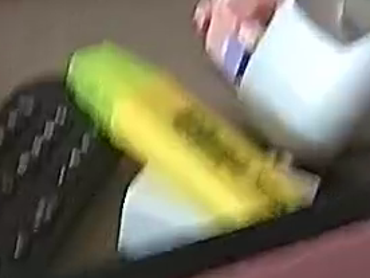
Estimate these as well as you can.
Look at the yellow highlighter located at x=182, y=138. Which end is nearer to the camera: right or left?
right

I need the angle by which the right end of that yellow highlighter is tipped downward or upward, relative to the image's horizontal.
down by 38 degrees

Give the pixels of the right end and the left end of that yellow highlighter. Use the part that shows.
x=291, y=224 and x=72, y=55

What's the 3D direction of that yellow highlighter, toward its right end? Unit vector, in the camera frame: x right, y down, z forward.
(0.69, 0.53, -0.50)

